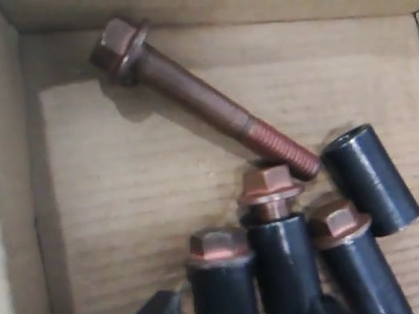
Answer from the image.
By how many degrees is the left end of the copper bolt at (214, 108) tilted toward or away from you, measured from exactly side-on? 12° toward
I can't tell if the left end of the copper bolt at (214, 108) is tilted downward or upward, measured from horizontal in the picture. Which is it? Up
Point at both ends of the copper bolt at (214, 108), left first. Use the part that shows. (100, 37) and (318, 172)
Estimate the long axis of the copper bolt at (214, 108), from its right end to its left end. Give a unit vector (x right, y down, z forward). x=-0.84, y=-0.48, z=-0.24
